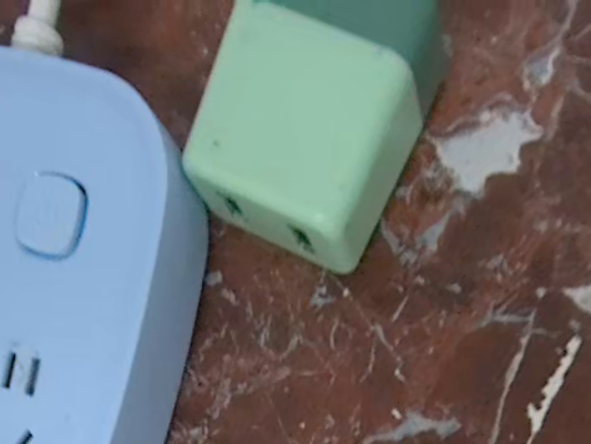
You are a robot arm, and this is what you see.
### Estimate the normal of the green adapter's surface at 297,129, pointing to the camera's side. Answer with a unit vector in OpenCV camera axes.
(-0.26, -0.35, -0.90)

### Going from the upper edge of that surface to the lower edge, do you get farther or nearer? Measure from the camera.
nearer

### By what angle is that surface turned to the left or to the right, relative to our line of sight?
left by 17 degrees

